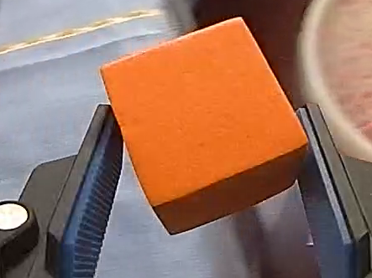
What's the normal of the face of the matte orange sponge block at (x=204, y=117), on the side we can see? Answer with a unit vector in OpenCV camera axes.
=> x=-0.10, y=-0.34, z=-0.93
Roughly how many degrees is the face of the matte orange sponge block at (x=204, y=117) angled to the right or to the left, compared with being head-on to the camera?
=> 4° left
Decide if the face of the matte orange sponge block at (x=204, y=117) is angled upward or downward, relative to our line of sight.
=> up
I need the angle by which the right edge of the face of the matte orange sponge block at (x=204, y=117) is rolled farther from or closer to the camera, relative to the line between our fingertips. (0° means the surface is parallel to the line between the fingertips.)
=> 4° closer
